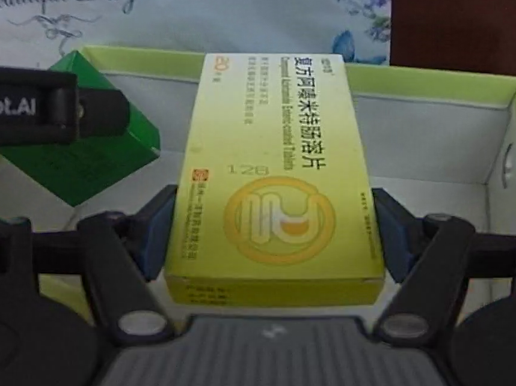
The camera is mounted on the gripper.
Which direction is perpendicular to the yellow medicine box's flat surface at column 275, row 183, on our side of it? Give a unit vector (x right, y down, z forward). [-0.03, -0.63, -0.78]
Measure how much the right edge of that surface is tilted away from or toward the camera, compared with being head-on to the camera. 0°
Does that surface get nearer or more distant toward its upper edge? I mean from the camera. more distant
